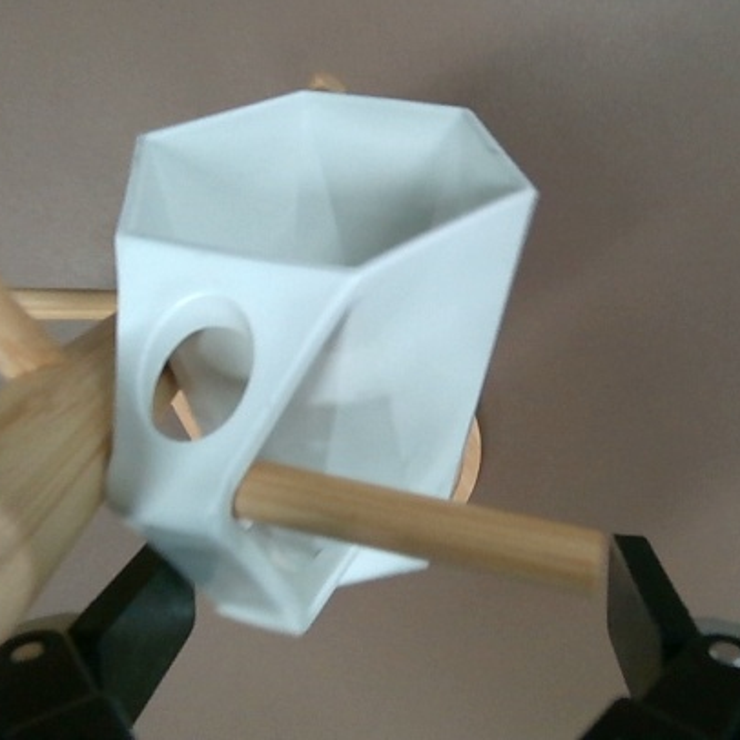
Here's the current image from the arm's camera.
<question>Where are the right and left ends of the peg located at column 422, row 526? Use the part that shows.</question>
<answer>column 610, row 567 and column 238, row 485</answer>
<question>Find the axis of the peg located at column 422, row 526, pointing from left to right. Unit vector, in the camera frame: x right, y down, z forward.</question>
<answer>(0.94, 0.17, -0.29)</answer>
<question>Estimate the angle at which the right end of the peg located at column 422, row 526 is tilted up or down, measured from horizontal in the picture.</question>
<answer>13 deg down</answer>
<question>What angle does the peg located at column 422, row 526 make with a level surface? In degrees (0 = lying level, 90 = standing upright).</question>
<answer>22 deg</answer>
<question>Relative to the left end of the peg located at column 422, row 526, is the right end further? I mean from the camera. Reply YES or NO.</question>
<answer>NO</answer>
